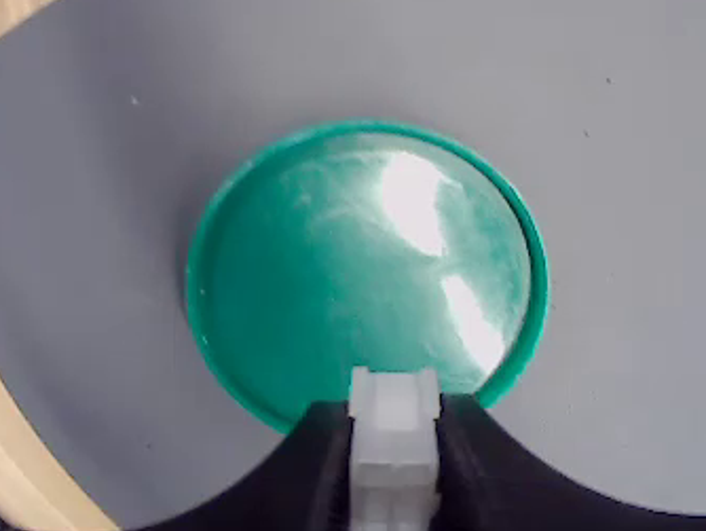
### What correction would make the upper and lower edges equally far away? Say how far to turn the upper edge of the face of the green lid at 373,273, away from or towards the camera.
turn it away from the camera by 14°

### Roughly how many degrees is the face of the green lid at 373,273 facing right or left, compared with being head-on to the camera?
right by 2°

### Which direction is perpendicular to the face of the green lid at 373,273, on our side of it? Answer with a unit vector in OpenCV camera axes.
(0.00, 0.22, -0.98)

